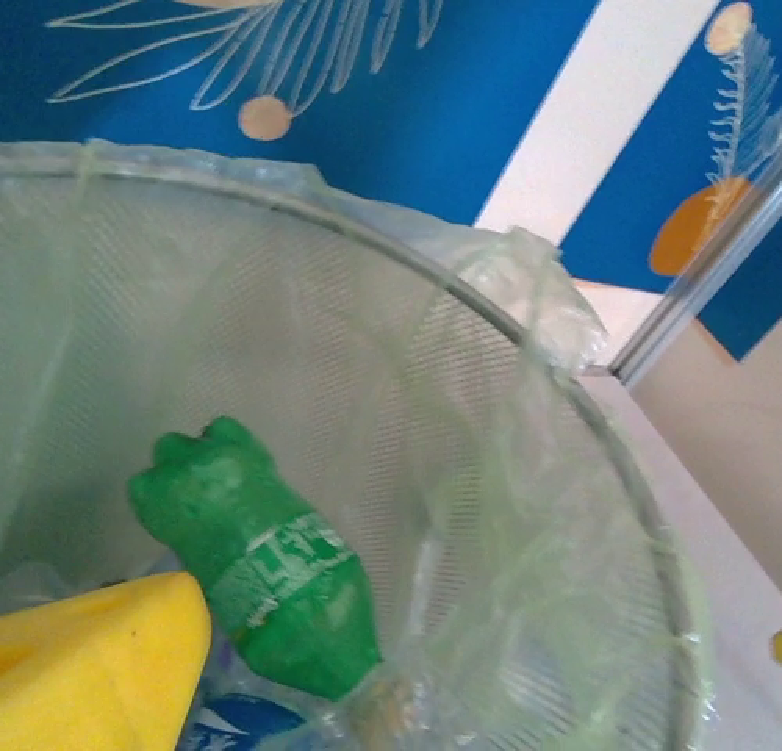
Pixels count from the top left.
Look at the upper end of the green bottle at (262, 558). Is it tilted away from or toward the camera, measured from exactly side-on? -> away
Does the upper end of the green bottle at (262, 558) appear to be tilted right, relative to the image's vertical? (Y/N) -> N
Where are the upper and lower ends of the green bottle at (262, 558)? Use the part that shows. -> (169, 432) and (357, 683)
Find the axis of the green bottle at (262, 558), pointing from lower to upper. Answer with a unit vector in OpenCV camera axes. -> x=-0.62, y=-0.68, z=0.40
